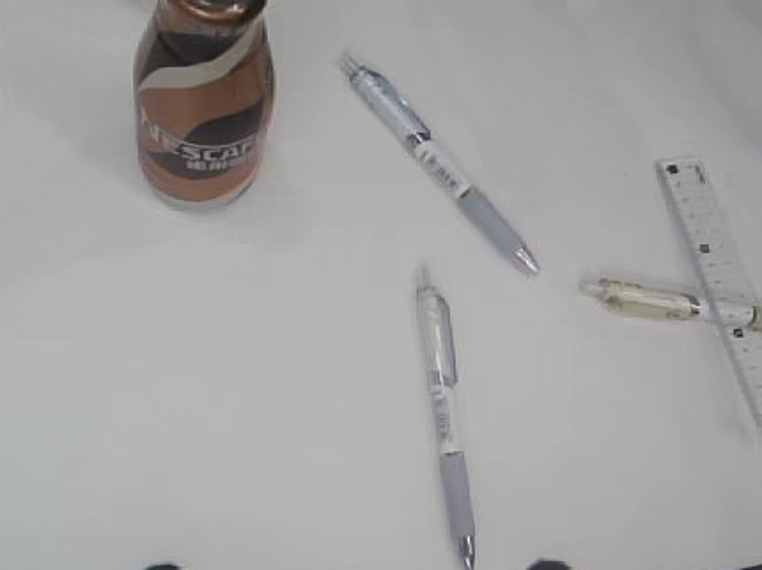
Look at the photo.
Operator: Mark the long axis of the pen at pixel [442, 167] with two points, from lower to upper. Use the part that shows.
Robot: [535, 274] and [345, 54]
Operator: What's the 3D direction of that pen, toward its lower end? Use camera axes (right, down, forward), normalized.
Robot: (0.65, 0.75, -0.10)
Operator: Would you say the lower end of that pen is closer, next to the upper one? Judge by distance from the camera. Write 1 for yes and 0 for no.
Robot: 1
